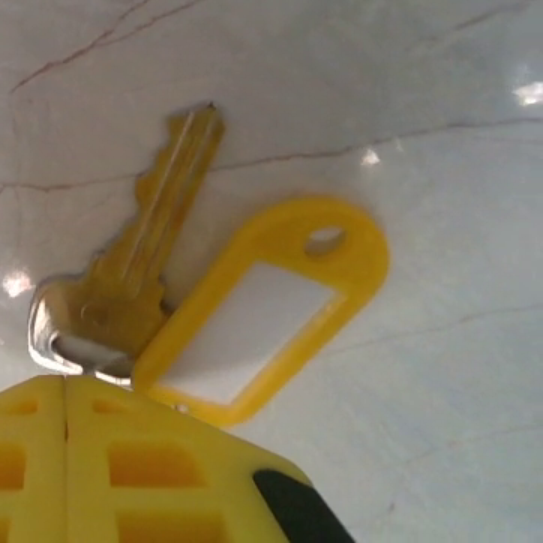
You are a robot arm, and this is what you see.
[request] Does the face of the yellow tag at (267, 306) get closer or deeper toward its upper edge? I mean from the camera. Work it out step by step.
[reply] Normal (right, down, forward): x=0.10, y=0.64, z=-0.76
Result: Closer.
